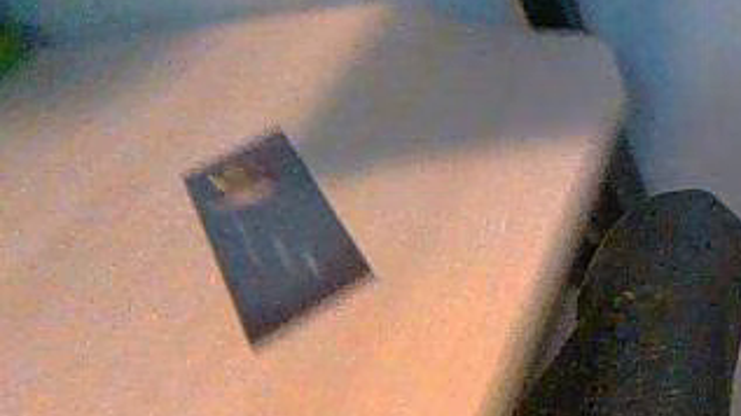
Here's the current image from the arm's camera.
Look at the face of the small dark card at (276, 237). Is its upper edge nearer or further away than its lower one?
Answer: Further away
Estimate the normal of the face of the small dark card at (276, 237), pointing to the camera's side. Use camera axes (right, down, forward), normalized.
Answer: x=-0.40, y=-0.76, z=-0.52
